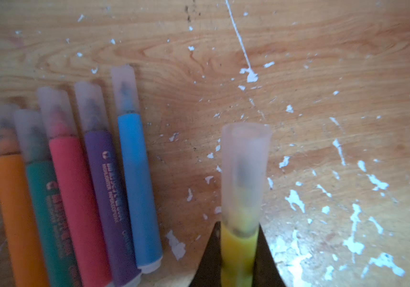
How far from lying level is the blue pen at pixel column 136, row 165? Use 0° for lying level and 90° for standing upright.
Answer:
1°
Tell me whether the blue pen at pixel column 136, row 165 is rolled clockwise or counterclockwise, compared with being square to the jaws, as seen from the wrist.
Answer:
counterclockwise
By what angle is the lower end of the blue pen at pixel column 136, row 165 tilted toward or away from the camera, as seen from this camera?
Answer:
toward the camera by 7°
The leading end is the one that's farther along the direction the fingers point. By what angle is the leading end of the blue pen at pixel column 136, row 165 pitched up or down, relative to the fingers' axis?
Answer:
up by 56°
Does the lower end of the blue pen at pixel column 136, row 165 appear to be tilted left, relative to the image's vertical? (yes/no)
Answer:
no
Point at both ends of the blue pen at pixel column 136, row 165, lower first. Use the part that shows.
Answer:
column 151, row 272 and column 121, row 64
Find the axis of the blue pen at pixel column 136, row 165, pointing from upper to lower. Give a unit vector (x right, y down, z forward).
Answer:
[0.21, 0.97, -0.13]
